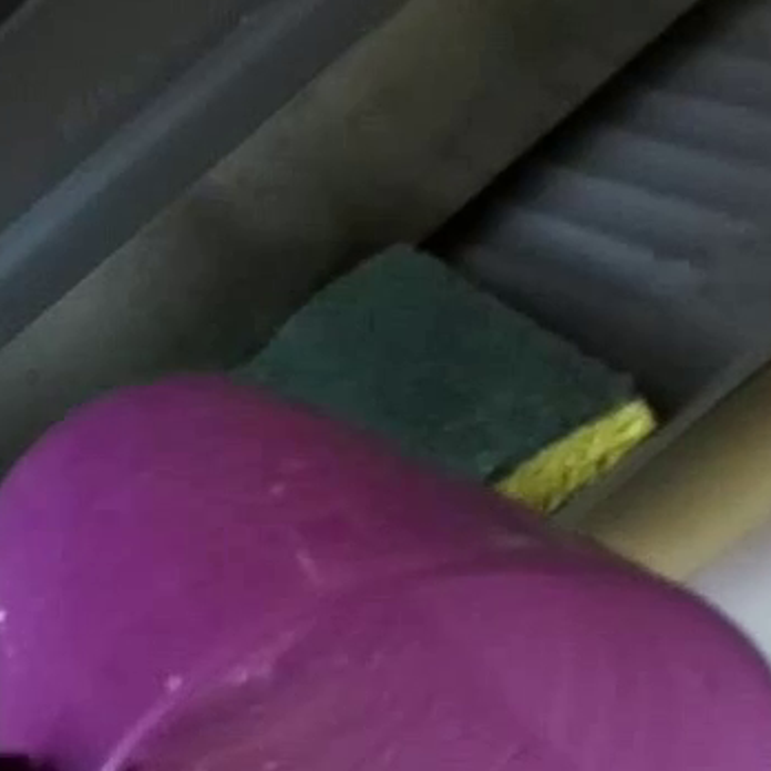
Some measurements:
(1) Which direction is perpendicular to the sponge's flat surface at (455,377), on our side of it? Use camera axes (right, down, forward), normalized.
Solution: [-0.28, -0.63, -0.72]
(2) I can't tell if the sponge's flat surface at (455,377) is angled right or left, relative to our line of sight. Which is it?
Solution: Left
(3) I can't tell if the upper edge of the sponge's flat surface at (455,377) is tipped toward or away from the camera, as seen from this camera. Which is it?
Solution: Away
